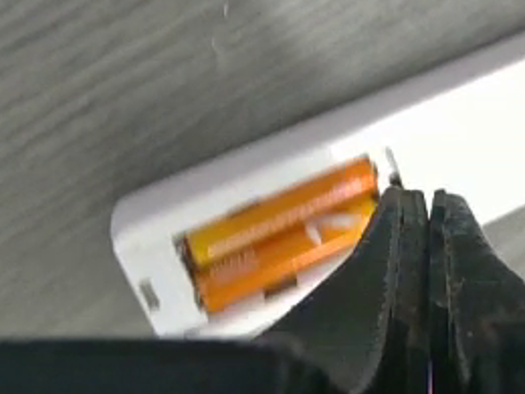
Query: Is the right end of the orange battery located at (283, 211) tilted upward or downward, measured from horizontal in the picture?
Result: Upward.
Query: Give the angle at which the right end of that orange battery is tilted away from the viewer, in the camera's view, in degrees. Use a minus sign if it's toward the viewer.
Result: 1
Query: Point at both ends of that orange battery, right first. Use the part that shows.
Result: (375, 170) and (186, 254)
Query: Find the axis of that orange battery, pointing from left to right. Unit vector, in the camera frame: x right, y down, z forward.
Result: x=0.92, y=-0.40, z=-0.01
